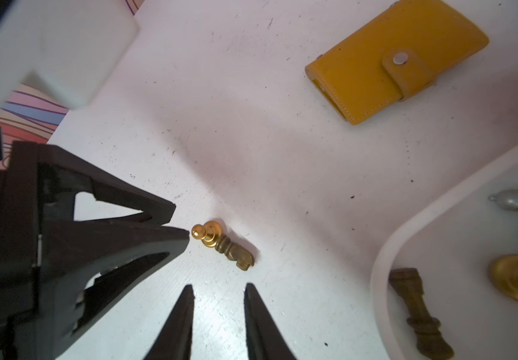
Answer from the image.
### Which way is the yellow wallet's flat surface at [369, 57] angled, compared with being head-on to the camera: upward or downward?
up

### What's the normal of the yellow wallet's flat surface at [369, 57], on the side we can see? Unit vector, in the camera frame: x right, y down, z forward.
[-0.19, -0.21, -0.96]

